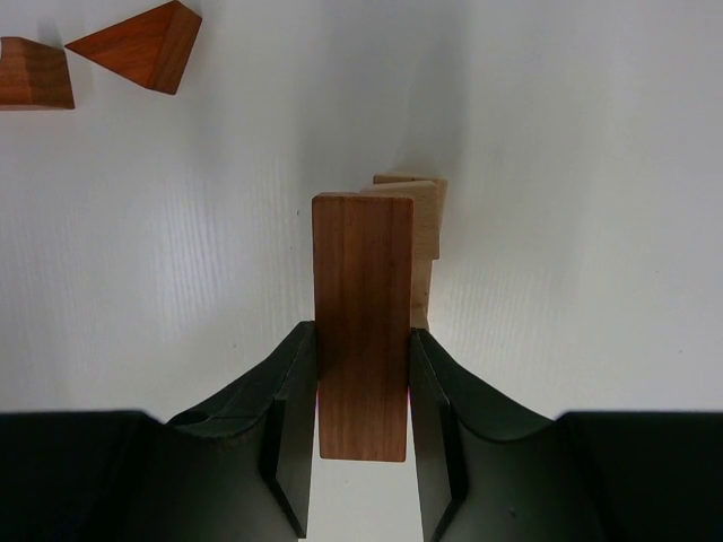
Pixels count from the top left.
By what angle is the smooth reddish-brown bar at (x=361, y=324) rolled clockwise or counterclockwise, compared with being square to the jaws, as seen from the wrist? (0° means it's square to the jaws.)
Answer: 2° CW
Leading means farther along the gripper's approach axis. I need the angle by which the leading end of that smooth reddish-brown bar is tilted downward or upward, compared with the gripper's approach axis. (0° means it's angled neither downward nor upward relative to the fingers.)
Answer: 55° up
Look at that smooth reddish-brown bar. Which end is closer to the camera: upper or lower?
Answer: upper
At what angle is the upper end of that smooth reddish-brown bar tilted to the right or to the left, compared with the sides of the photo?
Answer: 1° right
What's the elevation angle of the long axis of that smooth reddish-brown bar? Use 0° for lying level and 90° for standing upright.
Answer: 1°
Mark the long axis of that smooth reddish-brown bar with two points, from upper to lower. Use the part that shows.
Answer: (x=364, y=194) and (x=358, y=461)
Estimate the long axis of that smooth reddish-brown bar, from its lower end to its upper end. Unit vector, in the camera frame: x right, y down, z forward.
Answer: (0.02, -0.97, -0.24)
